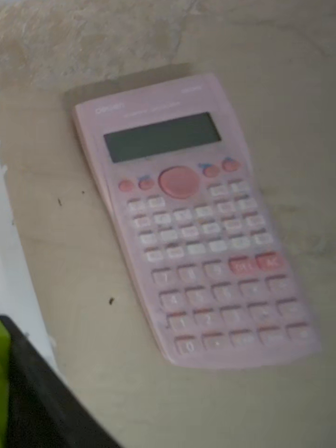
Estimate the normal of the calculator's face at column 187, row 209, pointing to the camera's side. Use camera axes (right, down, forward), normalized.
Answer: [0.48, -0.10, -0.87]
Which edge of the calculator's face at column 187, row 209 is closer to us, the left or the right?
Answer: left
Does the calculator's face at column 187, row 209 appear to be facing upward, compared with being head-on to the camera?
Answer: yes
